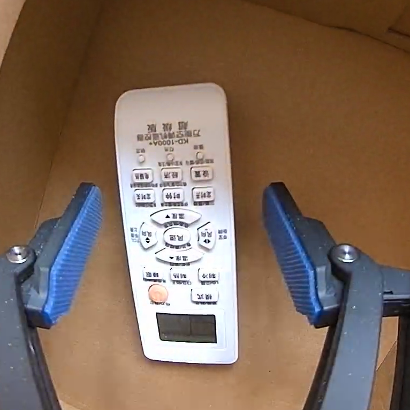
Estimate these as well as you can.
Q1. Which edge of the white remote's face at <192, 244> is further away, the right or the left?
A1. Left.

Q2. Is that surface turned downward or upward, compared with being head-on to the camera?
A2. Down.

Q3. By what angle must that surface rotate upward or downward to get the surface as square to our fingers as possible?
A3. Turn it down by 17°.

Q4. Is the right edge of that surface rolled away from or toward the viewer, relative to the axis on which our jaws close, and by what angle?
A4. Toward by 11°.

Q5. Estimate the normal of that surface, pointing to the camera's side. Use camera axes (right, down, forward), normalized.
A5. (-0.12, 0.27, -0.96)

